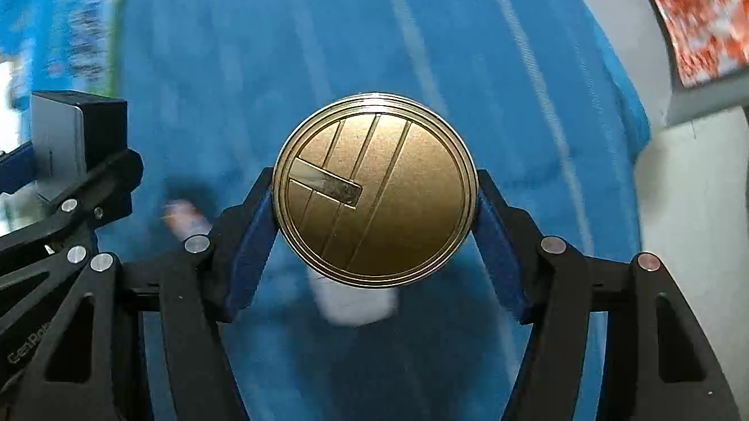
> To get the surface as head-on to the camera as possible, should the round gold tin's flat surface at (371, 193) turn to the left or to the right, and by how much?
turn it right by 3°
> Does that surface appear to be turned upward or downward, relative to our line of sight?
down
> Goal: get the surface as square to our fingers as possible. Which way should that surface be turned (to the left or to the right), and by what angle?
turn it right by 3°
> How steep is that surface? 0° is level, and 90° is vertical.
8°
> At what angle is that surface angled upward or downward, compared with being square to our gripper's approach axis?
up by 22°
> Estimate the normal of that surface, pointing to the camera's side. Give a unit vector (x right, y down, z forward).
[-0.05, 0.23, -0.97]
